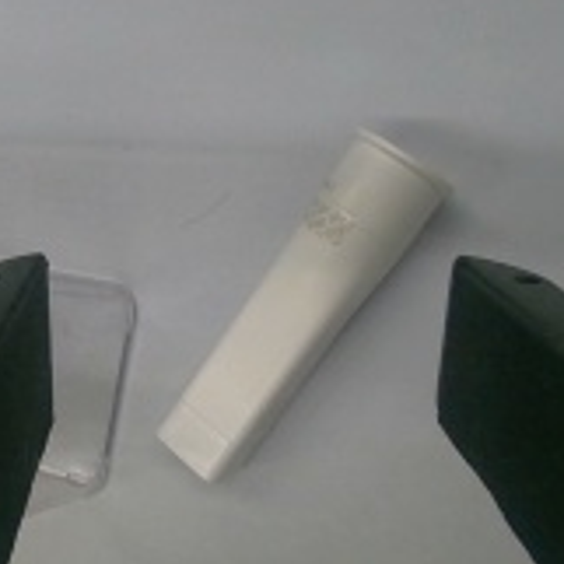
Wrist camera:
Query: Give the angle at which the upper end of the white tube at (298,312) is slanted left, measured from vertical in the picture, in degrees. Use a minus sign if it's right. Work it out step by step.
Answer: Ends: upper (410,155); lower (188,466)
Result: -36
